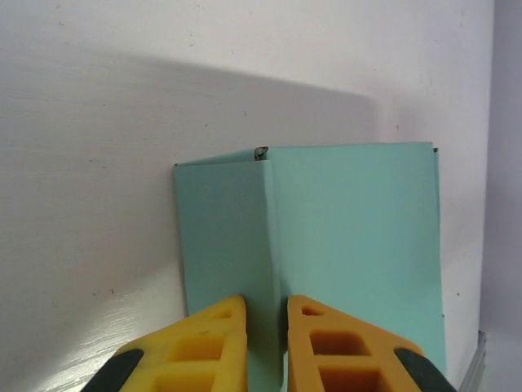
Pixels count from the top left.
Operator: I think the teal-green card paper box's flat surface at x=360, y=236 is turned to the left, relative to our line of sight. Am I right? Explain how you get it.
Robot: Normal (right, down, forward): x=0.71, y=0.00, z=-0.70
Result: No
